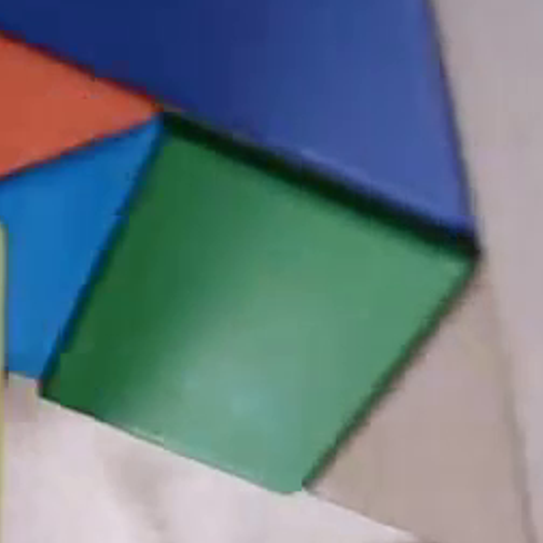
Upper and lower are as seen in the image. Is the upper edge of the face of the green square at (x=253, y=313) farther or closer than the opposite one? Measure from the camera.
closer

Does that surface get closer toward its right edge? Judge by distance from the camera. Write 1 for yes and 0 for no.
0

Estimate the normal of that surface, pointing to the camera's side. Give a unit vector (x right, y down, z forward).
x=0.14, y=0.38, z=-0.91

